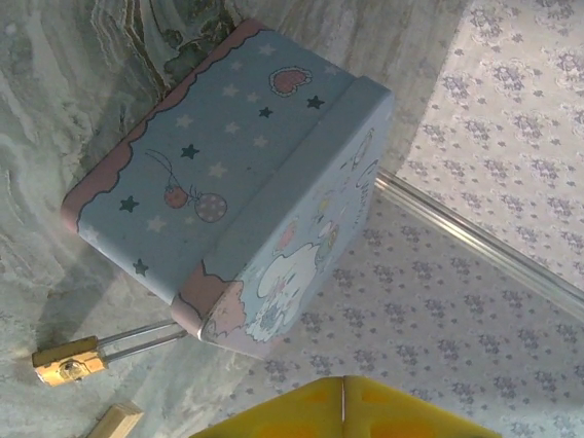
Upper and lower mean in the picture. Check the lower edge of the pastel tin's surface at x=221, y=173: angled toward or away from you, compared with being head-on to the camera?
toward me
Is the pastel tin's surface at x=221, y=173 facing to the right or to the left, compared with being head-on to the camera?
to the left
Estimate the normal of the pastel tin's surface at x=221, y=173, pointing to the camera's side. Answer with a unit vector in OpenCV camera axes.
x=-0.10, y=-0.39, z=-0.91
